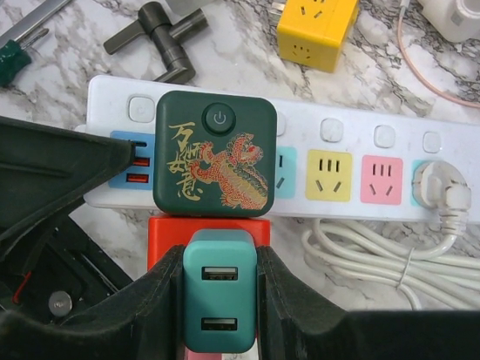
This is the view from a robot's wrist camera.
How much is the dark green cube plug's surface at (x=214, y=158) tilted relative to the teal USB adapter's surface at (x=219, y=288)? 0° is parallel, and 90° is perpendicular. 7 degrees
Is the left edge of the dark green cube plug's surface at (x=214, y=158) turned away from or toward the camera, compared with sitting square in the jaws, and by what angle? Toward by 7 degrees
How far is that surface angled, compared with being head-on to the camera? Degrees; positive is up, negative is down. 8
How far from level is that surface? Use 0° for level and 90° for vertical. 17 degrees
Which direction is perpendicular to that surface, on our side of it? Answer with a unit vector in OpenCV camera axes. [0.12, -0.07, -0.99]
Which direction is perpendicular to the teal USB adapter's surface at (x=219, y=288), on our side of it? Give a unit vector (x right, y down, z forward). [0.01, -0.04, -1.00]
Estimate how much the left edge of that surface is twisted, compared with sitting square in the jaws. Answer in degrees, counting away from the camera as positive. 0
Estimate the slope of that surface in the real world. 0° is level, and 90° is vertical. 11 degrees
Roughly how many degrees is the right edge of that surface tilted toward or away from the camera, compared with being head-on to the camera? Toward by 3 degrees
